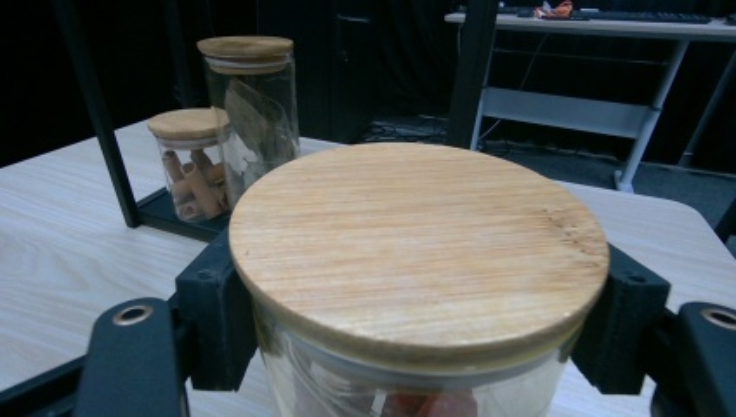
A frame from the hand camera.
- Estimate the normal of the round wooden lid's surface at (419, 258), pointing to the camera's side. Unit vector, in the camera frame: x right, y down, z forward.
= (0.02, -0.84, -0.55)
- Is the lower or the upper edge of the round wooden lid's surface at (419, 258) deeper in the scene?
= Upper
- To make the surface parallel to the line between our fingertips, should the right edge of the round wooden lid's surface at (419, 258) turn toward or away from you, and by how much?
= Turn it toward me by 1°
